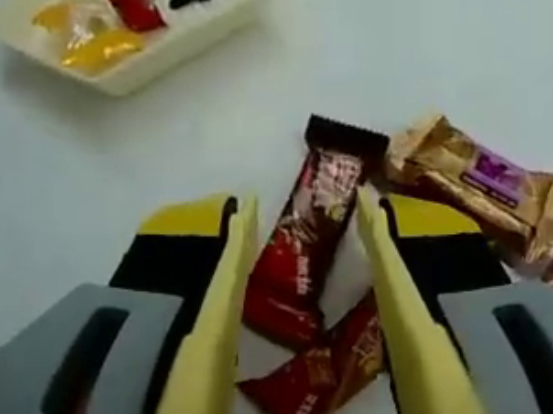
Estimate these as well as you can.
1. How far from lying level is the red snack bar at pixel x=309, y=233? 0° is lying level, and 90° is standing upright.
2 degrees
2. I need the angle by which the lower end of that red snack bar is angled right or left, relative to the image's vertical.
21 degrees left
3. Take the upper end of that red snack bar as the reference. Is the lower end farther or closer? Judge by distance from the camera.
closer
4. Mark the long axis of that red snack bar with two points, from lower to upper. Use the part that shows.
x=266, y=339 and x=349, y=124
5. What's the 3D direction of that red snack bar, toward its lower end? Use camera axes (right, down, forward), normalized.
[-0.38, 0.88, -0.28]
